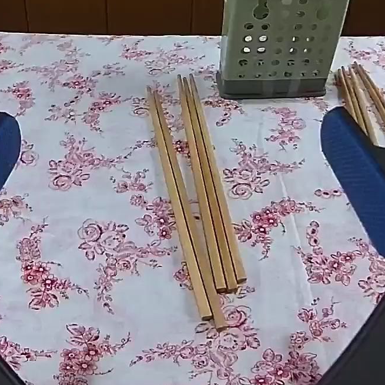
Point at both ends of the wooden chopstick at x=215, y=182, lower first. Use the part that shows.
x=240, y=288 and x=190, y=75
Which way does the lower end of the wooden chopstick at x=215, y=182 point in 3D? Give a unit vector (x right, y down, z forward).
[0.12, 0.76, -0.64]
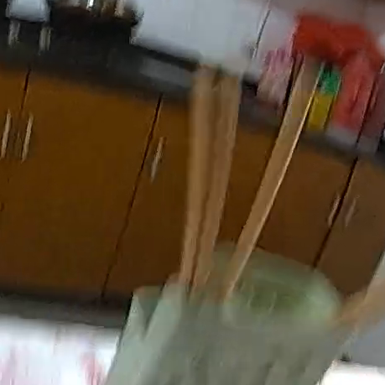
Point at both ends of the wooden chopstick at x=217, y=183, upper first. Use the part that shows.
x=229, y=75 and x=197, y=290
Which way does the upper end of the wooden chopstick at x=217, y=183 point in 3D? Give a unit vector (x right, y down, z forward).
[0.10, -0.72, -0.68]
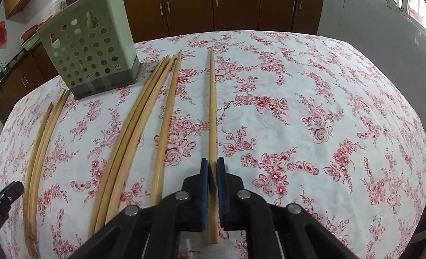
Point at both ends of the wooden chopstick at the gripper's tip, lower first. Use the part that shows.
x=213, y=243 and x=212, y=48
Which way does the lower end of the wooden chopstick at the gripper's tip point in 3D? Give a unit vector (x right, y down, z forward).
[0.01, 0.80, -0.59]
